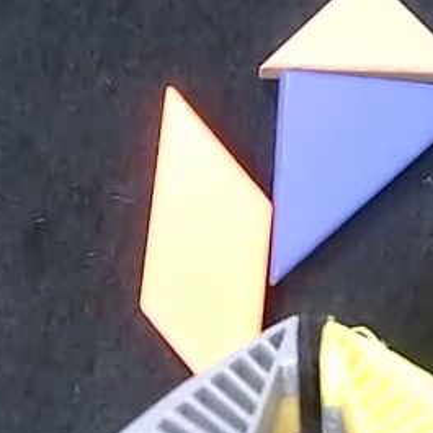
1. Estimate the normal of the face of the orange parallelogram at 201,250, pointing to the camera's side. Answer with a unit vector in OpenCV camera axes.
x=-0.24, y=-0.07, z=-0.97
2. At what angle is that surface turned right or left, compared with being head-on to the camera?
Left by 15°
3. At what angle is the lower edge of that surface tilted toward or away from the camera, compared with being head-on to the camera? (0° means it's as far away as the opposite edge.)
Toward the camera by 1°
